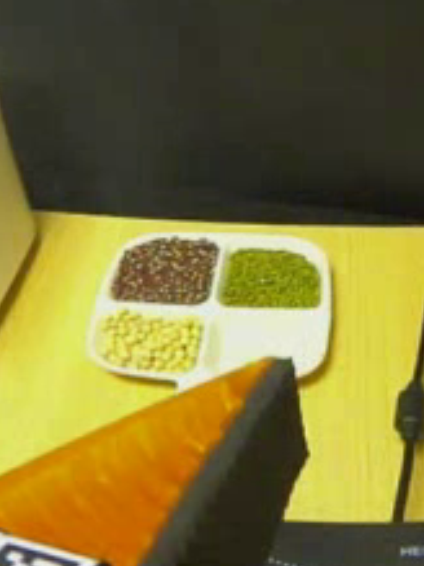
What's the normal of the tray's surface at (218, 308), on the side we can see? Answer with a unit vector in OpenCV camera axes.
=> [-0.12, -0.70, -0.71]
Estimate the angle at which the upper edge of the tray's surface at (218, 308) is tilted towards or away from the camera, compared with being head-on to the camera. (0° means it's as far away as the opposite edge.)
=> away by 42°
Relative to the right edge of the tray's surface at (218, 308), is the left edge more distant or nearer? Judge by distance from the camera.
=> more distant
